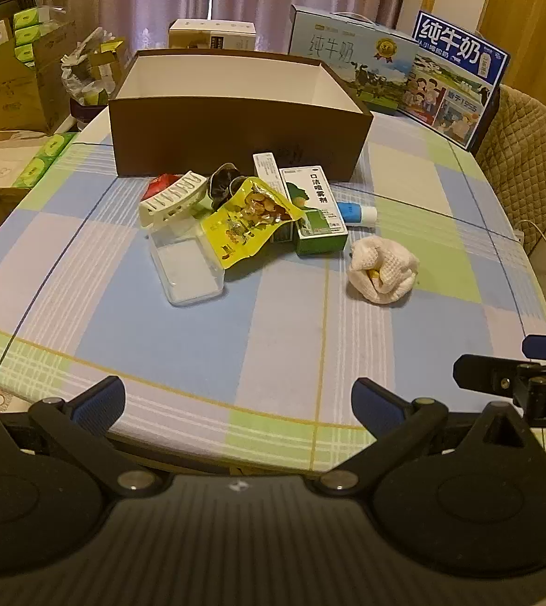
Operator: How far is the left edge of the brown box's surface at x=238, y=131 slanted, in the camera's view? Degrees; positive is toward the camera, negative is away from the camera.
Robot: 6
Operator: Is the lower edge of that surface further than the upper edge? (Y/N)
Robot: Y
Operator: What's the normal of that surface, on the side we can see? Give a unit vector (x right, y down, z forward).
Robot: x=0.15, y=0.83, z=-0.54
